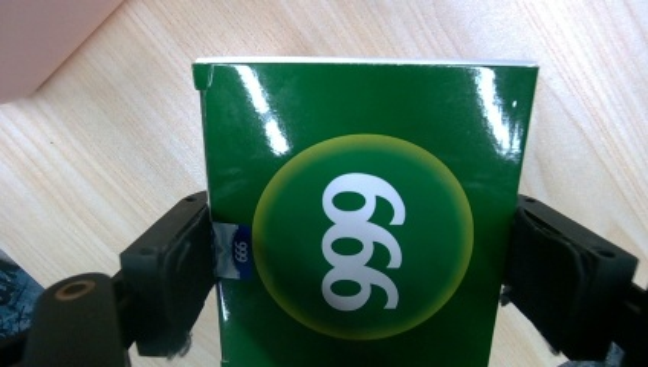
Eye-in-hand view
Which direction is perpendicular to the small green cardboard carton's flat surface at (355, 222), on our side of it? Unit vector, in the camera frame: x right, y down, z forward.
x=-0.04, y=0.27, z=-0.96
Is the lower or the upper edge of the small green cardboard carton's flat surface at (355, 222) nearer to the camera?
upper
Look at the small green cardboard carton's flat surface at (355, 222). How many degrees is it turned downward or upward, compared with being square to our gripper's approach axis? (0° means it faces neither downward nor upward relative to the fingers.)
up by 2°
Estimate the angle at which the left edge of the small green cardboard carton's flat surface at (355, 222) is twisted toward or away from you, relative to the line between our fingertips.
away by 3°
